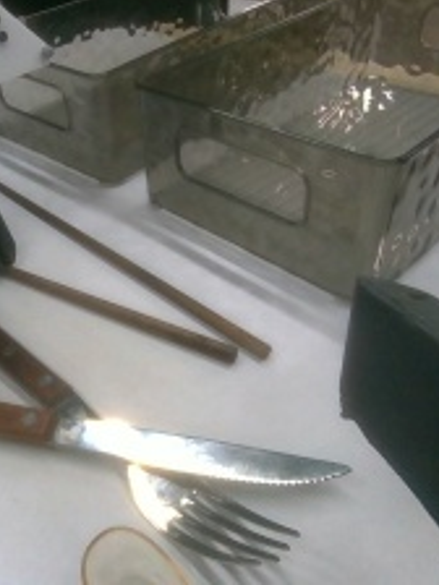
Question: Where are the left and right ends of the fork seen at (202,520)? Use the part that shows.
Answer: (121,483) and (290,561)

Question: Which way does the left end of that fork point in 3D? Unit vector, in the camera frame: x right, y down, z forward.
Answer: [-0.93, -0.24, 0.29]

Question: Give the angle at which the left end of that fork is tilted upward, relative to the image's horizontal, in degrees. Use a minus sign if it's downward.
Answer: 25

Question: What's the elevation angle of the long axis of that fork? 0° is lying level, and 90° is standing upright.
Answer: 1°.

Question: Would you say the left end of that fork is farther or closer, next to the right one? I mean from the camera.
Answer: Farther.

